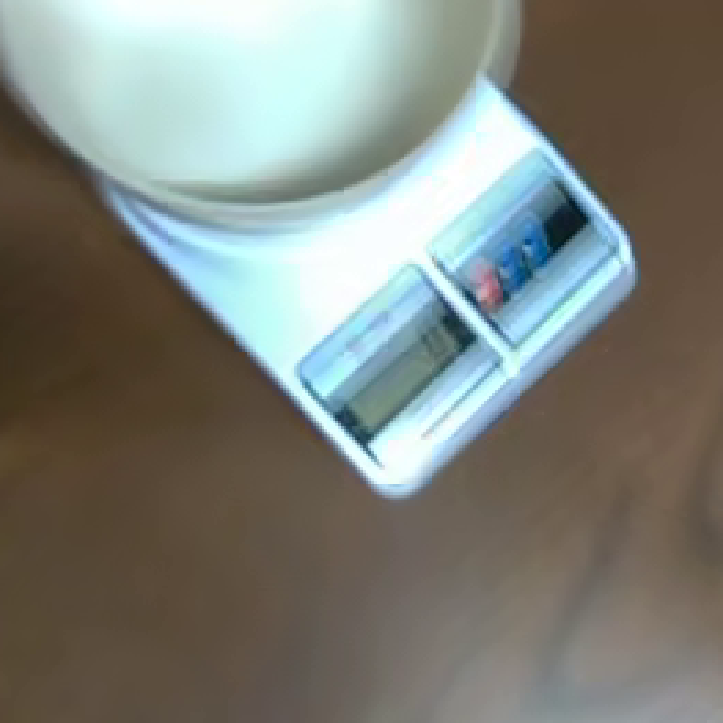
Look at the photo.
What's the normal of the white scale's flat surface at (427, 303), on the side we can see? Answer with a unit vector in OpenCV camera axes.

x=0.11, y=-0.18, z=-0.98

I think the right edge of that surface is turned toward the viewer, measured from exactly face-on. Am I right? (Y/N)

N

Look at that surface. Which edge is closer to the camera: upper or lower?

Lower.

